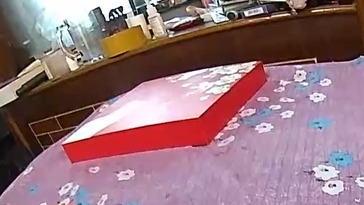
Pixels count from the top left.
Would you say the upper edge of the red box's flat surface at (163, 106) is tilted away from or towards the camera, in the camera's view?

Away from the camera.

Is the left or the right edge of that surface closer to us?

The right edge.

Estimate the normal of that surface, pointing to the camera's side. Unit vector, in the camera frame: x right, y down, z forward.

[-0.32, -0.90, -0.28]

